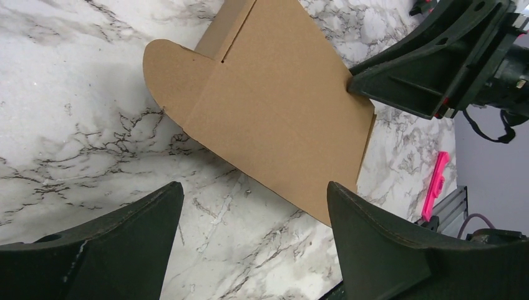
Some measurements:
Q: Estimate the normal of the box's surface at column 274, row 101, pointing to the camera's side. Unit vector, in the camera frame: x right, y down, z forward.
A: [0.67, -0.01, -0.74]
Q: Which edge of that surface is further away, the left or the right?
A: right
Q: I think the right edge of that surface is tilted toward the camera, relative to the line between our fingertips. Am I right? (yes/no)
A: no
